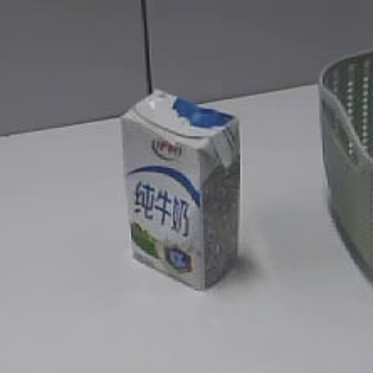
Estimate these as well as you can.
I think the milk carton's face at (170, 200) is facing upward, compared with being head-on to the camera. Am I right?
No
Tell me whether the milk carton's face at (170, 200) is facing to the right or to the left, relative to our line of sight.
Left
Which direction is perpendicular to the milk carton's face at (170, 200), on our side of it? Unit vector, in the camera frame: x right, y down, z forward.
x=-0.62, y=0.48, z=-0.62
